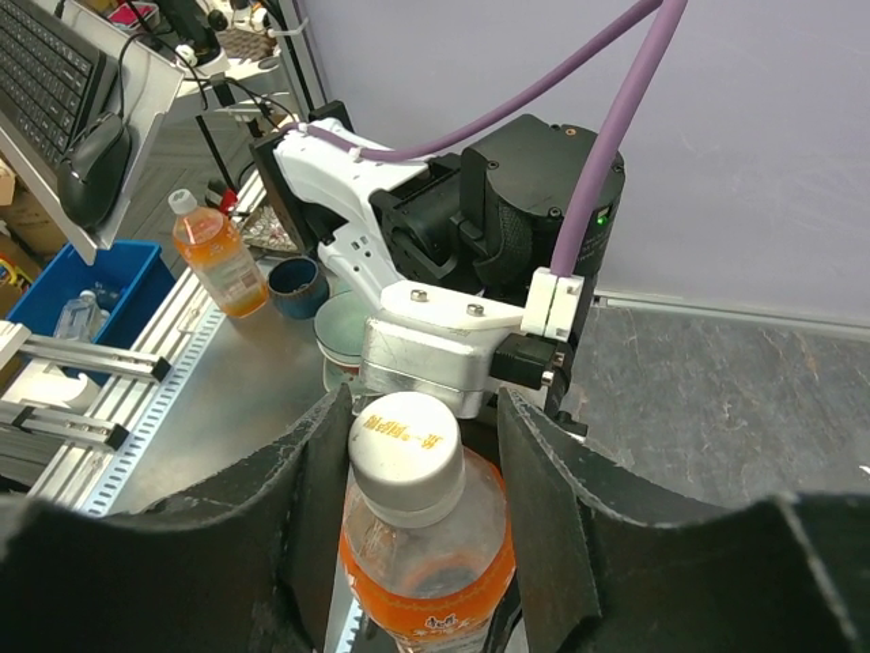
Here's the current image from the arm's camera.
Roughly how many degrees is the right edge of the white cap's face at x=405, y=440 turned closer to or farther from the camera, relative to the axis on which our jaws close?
5° closer
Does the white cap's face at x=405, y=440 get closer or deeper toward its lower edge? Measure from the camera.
closer
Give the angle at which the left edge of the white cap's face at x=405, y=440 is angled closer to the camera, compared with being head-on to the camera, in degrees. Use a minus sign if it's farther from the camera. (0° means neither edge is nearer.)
-8
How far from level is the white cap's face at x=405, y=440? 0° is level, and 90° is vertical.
5°
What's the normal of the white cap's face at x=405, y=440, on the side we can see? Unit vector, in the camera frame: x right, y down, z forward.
(-0.08, -0.66, -0.75)
